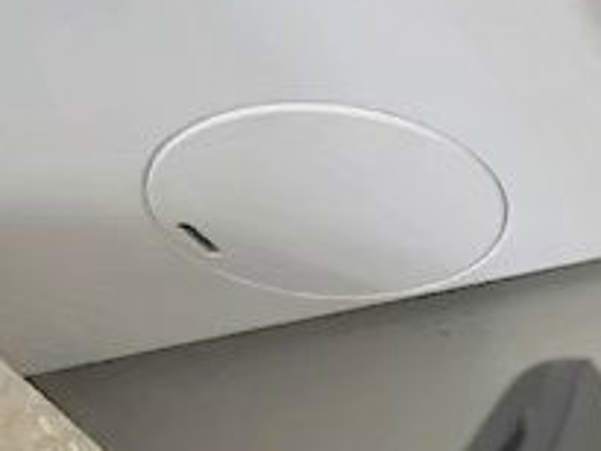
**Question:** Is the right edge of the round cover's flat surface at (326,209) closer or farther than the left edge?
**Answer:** Closer

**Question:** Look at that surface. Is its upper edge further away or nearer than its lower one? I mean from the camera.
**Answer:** Nearer

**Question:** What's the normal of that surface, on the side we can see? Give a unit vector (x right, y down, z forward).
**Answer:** [-0.11, 0.85, -0.52]

